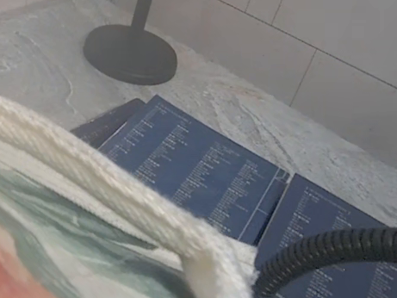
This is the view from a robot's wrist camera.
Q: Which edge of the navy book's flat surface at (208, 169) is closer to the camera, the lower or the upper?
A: Lower.
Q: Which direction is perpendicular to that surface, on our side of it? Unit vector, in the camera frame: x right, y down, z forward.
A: (0.33, -0.75, -0.57)
